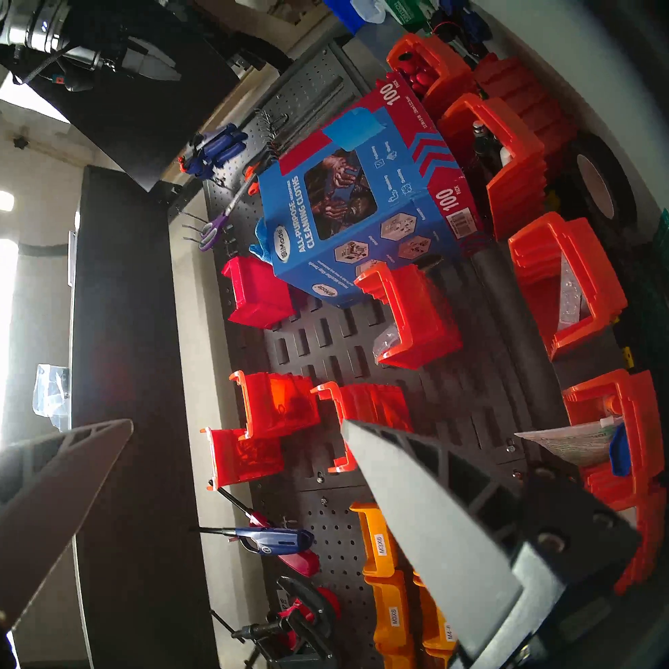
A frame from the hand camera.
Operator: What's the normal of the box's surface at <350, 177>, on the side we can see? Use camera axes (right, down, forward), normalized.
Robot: x=-0.47, y=-0.18, z=-0.86
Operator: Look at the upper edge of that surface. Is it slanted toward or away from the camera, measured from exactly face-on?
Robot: Away.
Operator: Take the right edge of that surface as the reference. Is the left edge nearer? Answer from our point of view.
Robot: No.
